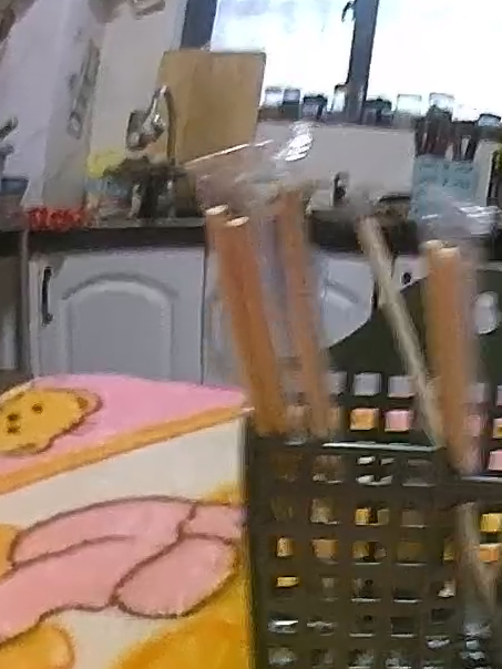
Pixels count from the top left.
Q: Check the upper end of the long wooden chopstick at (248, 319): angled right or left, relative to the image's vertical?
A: left
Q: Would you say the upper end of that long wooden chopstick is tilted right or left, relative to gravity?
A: left
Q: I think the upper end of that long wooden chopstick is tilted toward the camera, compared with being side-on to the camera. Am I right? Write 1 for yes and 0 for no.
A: 1
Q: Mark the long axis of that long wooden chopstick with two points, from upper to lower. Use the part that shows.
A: (225, 204) and (275, 434)
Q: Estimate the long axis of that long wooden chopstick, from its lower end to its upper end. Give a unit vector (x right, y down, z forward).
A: x=-0.20, y=-0.82, z=-0.54
